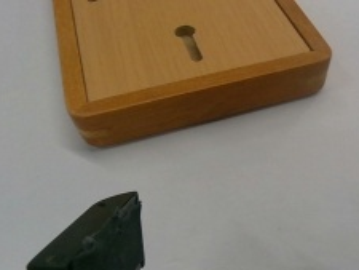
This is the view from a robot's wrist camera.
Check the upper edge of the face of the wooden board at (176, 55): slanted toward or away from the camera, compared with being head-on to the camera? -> away
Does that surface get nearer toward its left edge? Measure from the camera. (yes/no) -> no
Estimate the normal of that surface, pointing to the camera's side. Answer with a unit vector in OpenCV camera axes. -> (-0.14, -0.64, -0.76)
